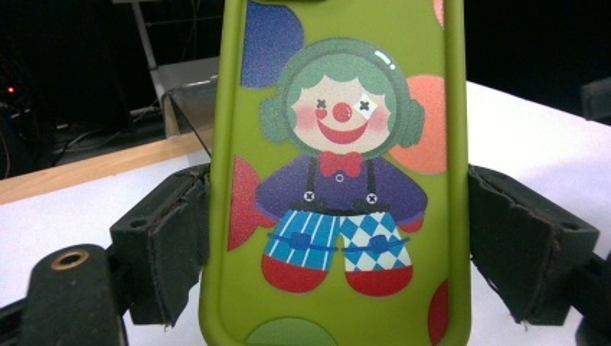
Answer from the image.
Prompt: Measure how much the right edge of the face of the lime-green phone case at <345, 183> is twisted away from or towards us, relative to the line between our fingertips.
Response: 0 degrees.

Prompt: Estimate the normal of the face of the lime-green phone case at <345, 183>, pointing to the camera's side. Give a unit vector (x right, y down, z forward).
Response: (-0.01, -0.13, -0.99)

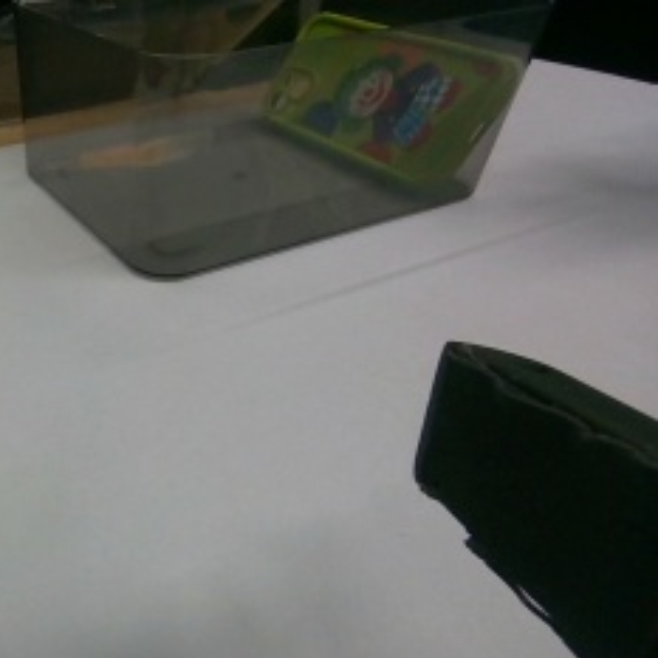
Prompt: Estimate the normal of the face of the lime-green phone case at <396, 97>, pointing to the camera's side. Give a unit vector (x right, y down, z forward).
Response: (0.67, 0.53, -0.51)

